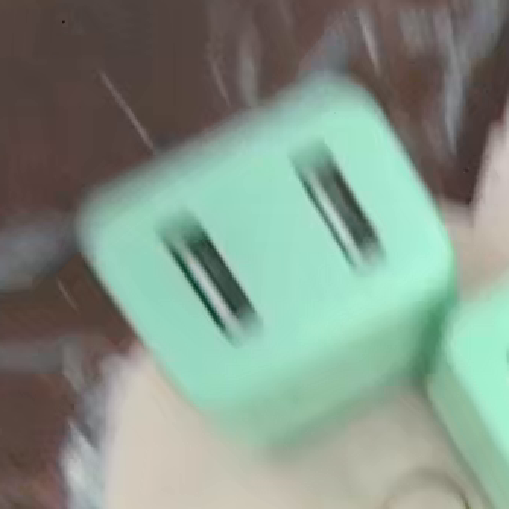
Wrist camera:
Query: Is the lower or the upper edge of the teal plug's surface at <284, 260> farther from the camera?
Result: The upper edge.
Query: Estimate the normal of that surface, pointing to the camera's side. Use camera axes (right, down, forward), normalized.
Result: x=-0.13, y=-0.27, z=-0.95
